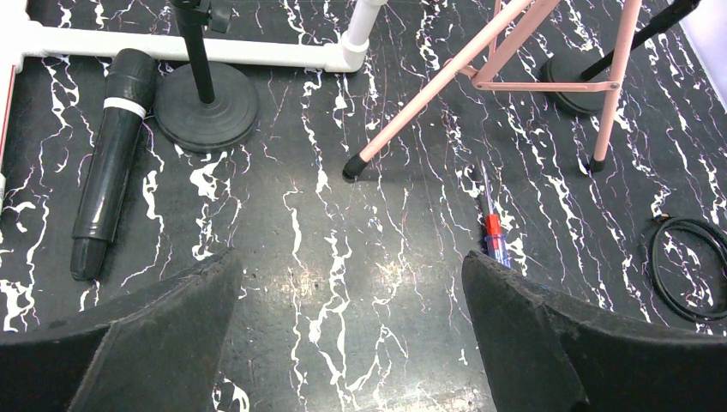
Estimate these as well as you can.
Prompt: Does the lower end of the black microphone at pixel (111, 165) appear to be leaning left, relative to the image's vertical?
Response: Yes.

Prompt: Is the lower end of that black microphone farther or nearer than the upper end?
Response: Nearer.

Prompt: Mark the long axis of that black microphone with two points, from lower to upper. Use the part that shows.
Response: (82, 280) and (140, 51)

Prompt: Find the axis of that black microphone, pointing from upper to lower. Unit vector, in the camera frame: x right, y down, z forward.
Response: [-0.05, 0.96, -0.28]

